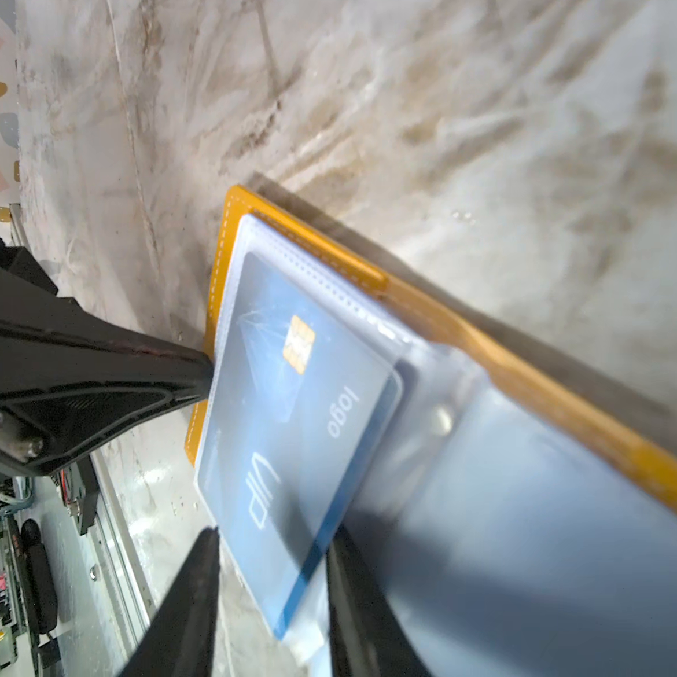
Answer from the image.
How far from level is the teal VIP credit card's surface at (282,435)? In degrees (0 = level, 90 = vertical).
3 degrees
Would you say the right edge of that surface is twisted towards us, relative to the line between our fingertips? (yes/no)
Yes
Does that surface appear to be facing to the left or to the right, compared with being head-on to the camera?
Left
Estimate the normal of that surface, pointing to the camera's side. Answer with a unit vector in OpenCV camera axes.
x=-0.67, y=0.07, z=-0.74
